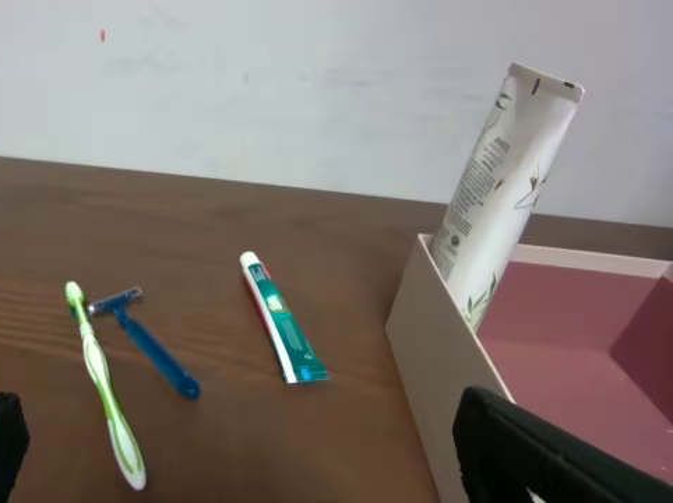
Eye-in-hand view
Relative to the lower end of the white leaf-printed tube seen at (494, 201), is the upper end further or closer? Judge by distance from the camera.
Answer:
closer
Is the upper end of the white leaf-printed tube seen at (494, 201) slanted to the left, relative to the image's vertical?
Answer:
no
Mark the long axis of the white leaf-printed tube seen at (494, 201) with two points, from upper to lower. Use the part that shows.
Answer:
(550, 68) and (445, 317)
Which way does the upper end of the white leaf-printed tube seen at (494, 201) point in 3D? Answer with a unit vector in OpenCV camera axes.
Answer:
(0.24, -0.89, -0.39)
